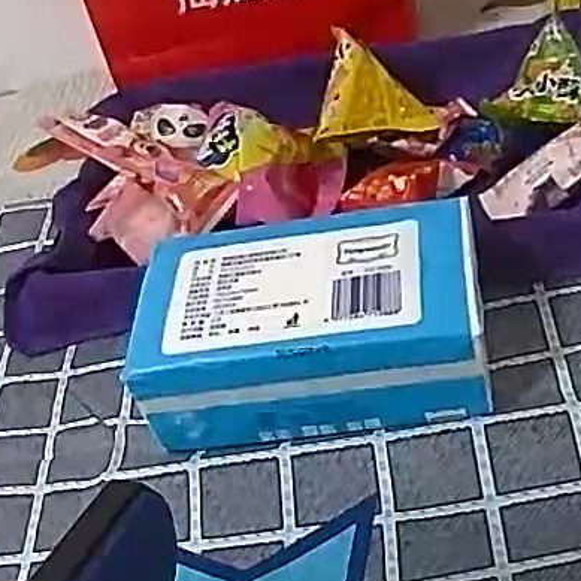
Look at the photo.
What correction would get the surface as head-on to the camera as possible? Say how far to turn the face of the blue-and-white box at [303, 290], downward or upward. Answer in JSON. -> {"turn": "down", "degrees": 45}
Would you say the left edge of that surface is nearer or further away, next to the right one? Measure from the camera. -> further away
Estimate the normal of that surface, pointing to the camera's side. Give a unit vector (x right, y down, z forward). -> (-0.26, -0.68, -0.68)
